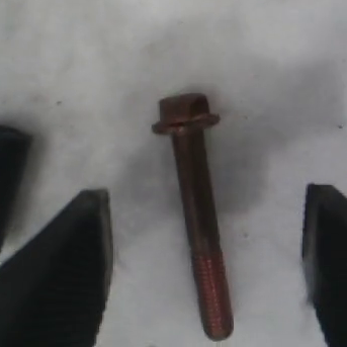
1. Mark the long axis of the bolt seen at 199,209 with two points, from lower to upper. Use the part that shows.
220,340 and 180,94
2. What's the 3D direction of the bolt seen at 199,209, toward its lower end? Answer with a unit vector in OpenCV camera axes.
x=0.17, y=0.95, z=0.26
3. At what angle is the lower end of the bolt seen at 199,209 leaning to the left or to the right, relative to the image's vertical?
right by 9 degrees
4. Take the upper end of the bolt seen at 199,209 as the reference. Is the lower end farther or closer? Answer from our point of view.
farther
